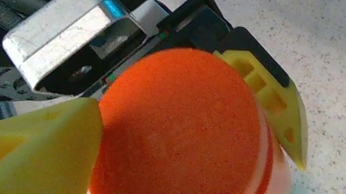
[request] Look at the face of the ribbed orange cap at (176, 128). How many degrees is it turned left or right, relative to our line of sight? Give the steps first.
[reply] Normal (right, down, forward): [-0.31, -0.27, -0.91]
Result: 18° left.
